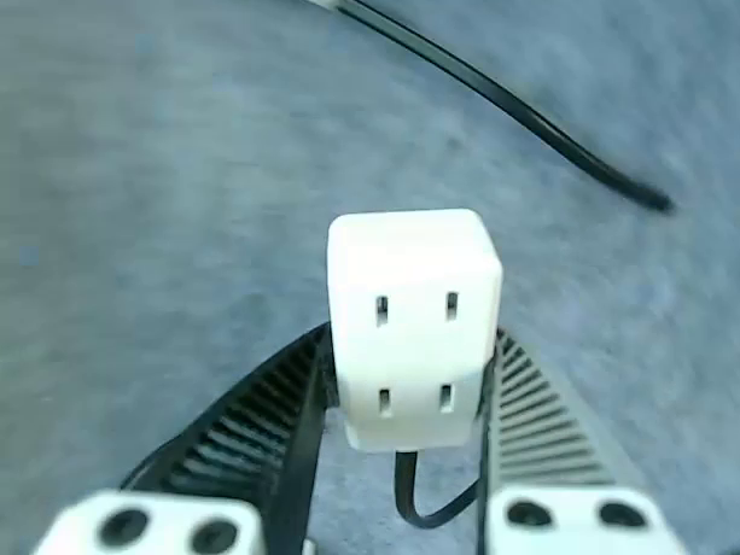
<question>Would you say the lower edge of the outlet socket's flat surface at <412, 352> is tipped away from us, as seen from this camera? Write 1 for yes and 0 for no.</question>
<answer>1</answer>
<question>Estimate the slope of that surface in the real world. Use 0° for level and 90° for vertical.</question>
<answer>15 deg</answer>
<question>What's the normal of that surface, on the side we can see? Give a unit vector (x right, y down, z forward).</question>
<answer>(0.00, 0.56, -0.83)</answer>
